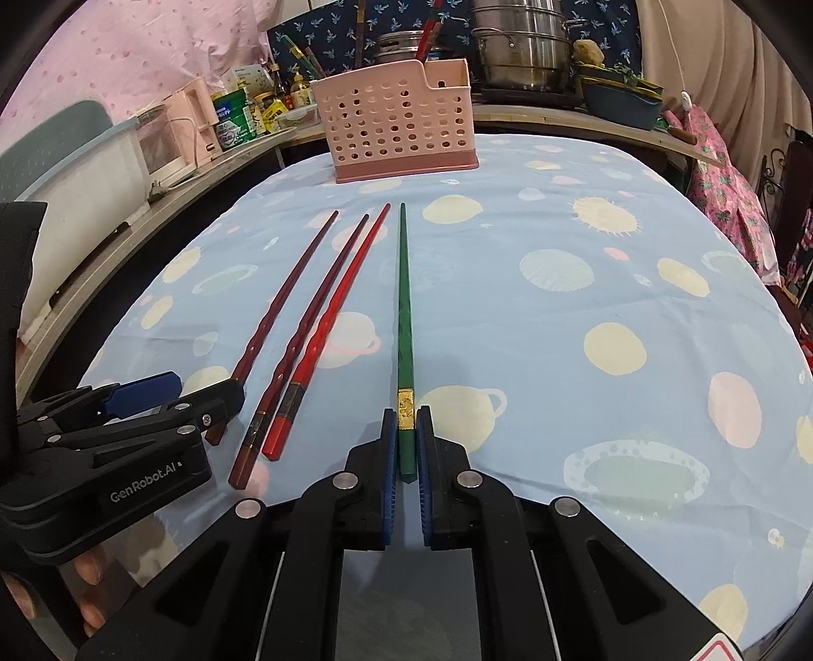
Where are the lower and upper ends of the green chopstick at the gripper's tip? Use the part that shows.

(407, 482) and (402, 203)

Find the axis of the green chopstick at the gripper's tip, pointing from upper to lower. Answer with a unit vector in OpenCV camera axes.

(0.02, 0.69, -0.72)

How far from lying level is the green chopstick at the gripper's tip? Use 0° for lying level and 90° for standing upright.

2 degrees

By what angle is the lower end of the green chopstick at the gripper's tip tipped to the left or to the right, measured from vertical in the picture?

right by 1 degree

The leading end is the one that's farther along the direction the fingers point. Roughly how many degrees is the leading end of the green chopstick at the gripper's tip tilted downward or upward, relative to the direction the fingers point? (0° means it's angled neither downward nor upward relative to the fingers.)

up by 31 degrees

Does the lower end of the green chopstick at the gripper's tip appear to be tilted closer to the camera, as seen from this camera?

yes

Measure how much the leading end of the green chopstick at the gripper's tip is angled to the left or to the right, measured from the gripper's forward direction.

left by 1 degree

